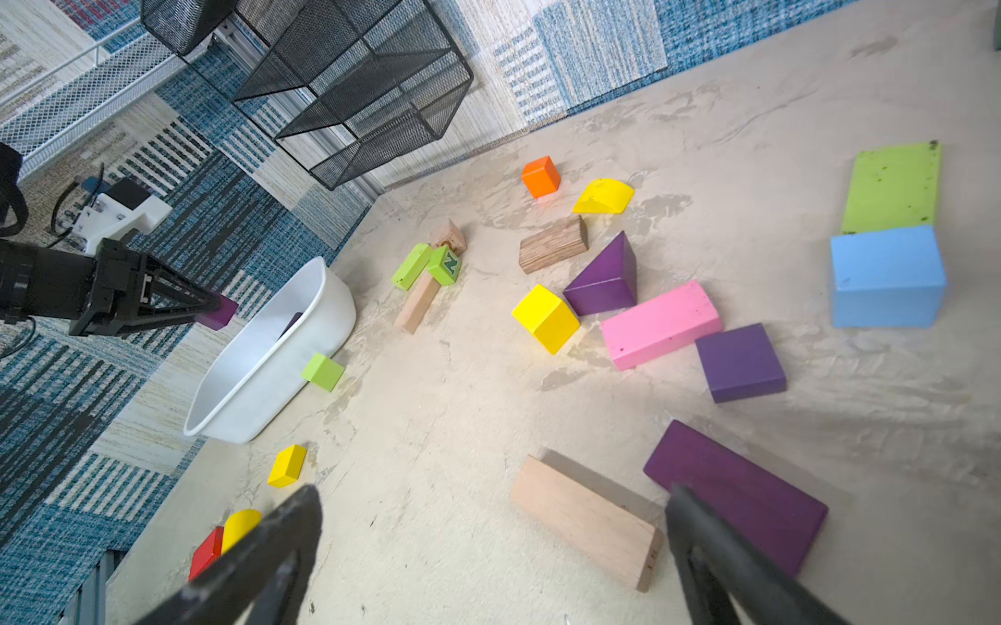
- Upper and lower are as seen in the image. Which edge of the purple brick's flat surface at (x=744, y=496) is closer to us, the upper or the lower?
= Lower
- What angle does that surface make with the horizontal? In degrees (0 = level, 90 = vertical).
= 2 degrees
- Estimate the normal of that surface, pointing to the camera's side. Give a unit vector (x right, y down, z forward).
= (-0.55, -0.54, -0.64)
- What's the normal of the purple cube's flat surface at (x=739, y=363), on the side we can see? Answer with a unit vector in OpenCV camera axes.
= (-0.54, -0.55, -0.63)
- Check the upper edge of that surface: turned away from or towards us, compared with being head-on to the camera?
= Away
